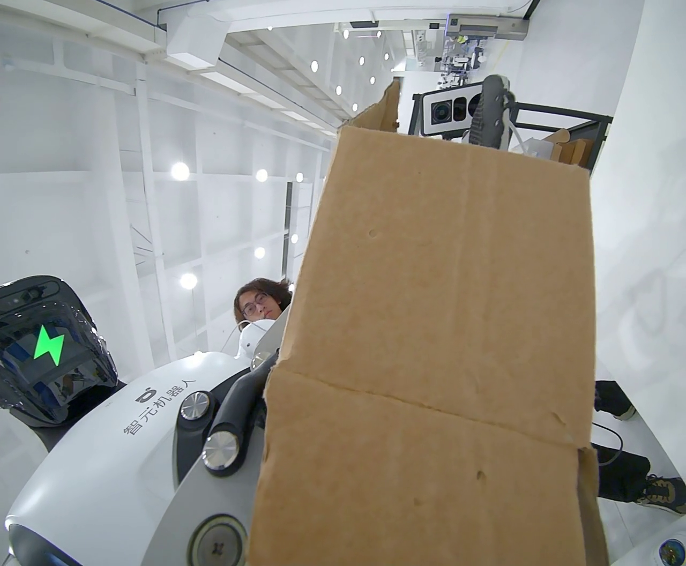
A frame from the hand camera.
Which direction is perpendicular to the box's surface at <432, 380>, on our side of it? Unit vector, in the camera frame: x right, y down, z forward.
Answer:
[-0.03, -0.29, -0.96]
